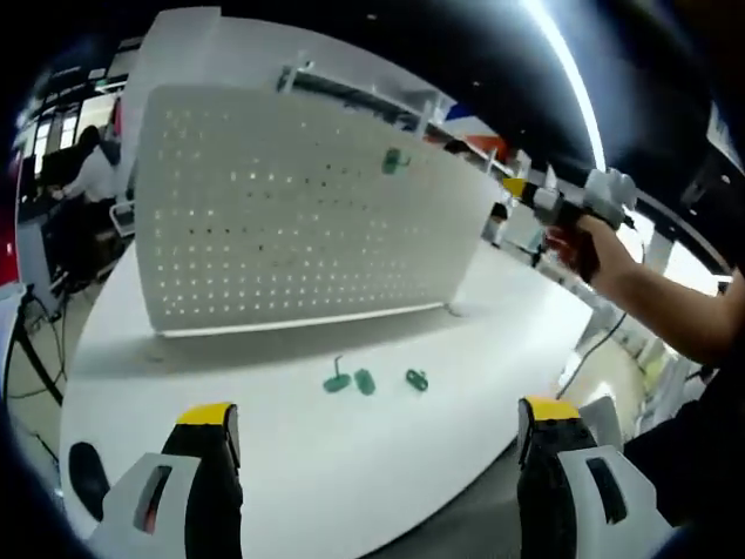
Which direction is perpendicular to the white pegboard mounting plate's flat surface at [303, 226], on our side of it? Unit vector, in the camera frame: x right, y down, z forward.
[0.51, 0.50, -0.70]
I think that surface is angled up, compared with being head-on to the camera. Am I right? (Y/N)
N
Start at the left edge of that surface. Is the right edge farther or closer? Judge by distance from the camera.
farther
